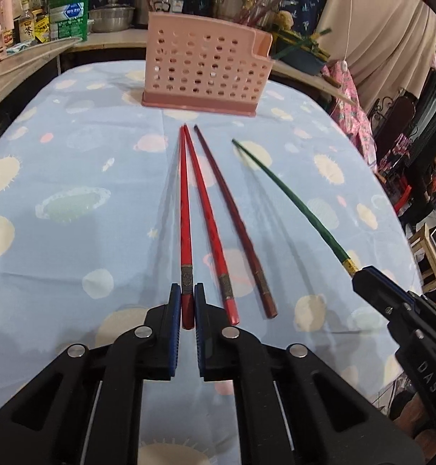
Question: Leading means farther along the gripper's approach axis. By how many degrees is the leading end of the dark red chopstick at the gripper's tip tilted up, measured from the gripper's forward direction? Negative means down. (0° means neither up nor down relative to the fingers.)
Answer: 32

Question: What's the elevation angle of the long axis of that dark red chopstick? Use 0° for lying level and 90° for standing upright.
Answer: 13 degrees.

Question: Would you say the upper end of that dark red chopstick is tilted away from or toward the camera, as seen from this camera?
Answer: Away.

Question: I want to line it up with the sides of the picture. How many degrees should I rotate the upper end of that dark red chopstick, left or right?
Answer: Turn it right by 2 degrees.

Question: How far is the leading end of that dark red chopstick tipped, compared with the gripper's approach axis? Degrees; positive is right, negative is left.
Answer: -2

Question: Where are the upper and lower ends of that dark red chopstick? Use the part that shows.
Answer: (x=181, y=127) and (x=189, y=329)

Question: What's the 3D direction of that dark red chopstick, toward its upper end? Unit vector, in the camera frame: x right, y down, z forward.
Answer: (-0.13, -0.73, 0.67)

